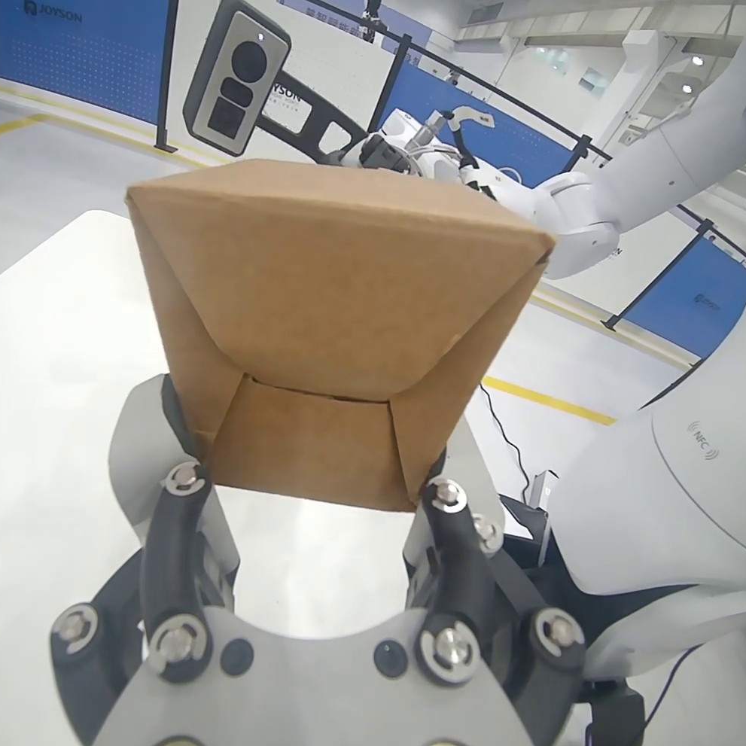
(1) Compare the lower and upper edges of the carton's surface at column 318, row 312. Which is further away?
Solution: The lower edge
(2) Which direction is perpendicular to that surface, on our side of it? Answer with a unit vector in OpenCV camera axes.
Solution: (0.02, 0.57, -0.82)
